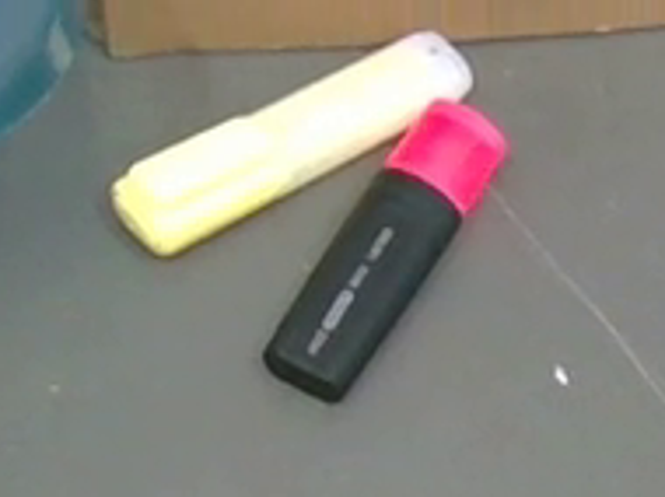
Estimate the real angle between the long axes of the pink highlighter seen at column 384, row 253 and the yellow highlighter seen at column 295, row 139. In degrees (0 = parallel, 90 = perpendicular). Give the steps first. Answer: Ends: lower column 291, row 385; upper column 481, row 116
Axis, upper to lower (right, down, forward): x=-0.52, y=0.66, z=-0.54
Other ends: right column 461, row 52; left column 127, row 227
Other axis, left to right: x=0.76, y=-0.45, z=0.47
Result: 19°
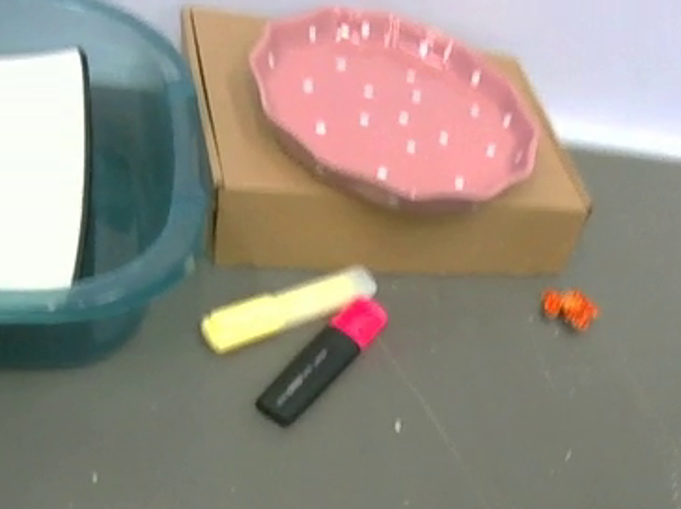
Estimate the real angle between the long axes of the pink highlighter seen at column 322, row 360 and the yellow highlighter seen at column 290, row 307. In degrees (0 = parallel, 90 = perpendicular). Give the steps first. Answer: Ends: upper column 377, row 302; lower column 267, row 418
Axis, lower to upper (right, down, forward): x=0.57, y=-0.52, z=0.63
Other ends: right column 373, row 278; left column 204, row 337
Other axis, left to right: x=0.81, y=-0.26, z=0.52
Result: 21°
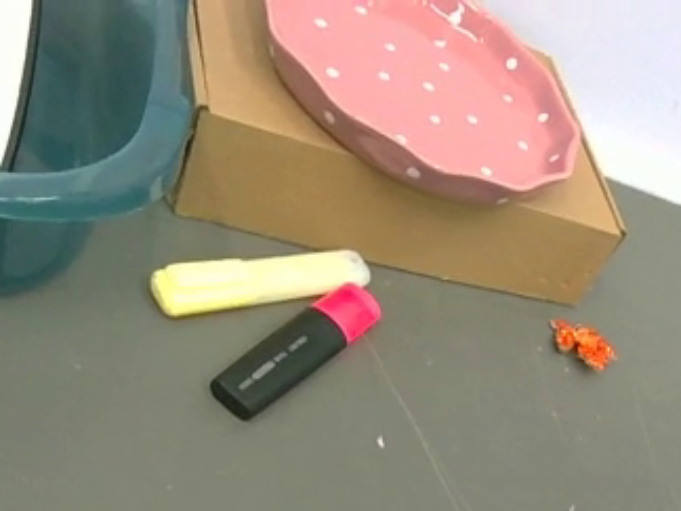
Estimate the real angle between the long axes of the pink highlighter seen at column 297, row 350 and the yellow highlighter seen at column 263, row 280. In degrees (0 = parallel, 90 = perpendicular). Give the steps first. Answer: Ends: right column 371, row 294; left column 223, row 406
Axis, left to right (right, down, forward): x=0.59, y=-0.39, z=0.70
Other ends: right column 368, row 265; left column 152, row 297
Other axis, left to right: x=0.78, y=-0.12, z=0.61
Result: 20°
